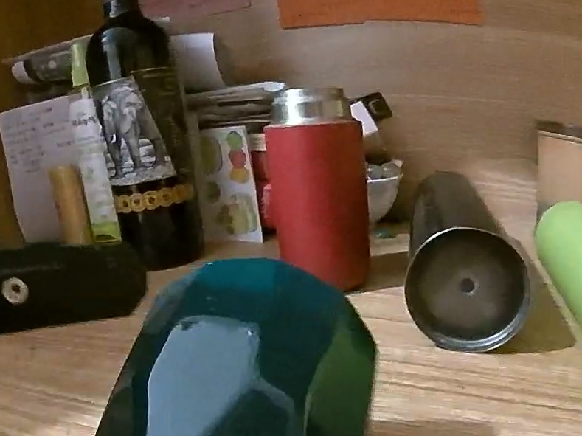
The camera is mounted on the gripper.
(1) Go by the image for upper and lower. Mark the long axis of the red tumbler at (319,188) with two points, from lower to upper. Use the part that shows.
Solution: (330,291) and (303,87)
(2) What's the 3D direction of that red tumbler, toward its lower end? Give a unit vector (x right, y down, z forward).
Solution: x=0.12, y=0.97, z=0.21
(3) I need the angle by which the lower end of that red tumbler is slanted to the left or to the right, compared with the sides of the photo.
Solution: 8 degrees right
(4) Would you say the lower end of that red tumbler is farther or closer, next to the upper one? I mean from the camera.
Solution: Farther
